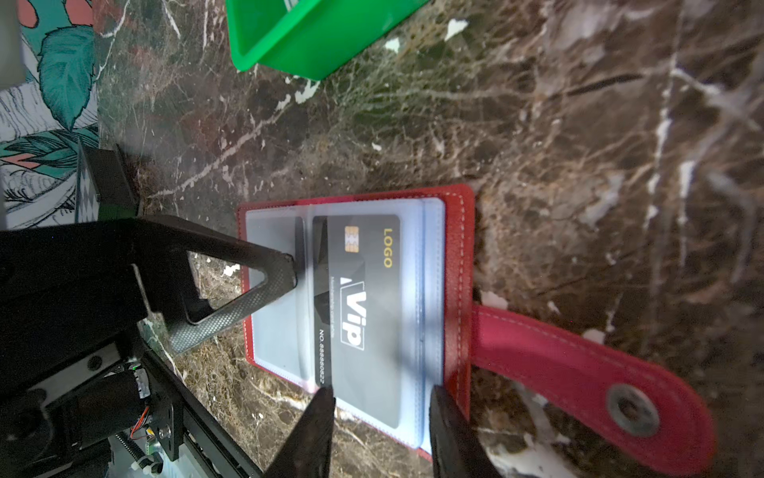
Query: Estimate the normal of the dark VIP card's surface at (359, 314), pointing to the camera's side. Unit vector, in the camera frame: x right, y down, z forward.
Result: x=-0.58, y=0.05, z=-0.82
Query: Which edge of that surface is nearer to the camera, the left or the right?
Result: Right
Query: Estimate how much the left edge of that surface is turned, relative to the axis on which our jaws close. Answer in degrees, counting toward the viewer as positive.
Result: -36
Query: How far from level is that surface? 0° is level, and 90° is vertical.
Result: 1°
